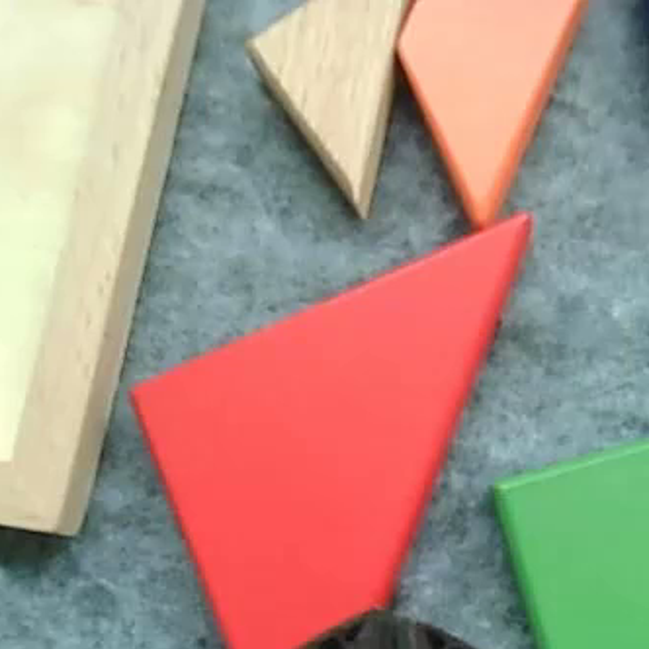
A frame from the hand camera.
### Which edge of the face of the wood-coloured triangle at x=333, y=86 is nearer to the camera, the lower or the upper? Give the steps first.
Normal (right, down, forward): (-0.18, -0.30, -0.94)
Result: Lower.

